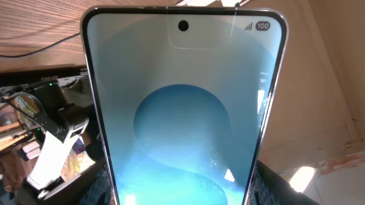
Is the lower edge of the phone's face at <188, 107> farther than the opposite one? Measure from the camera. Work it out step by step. Normal (right, down, forward): [-0.01, 0.38, -0.93]
Result: yes
